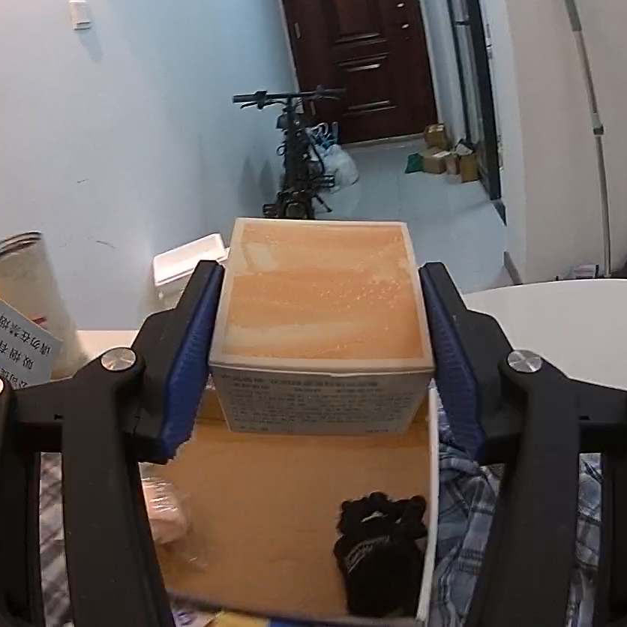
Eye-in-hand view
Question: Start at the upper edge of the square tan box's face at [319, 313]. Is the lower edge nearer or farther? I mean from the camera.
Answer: nearer

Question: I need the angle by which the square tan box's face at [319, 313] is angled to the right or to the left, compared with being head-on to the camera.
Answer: right by 2 deg

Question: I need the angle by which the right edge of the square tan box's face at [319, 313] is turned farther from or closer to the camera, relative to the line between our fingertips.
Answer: farther by 1 deg

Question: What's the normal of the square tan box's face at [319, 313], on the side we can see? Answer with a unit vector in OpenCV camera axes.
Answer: [0.02, -0.54, -0.84]

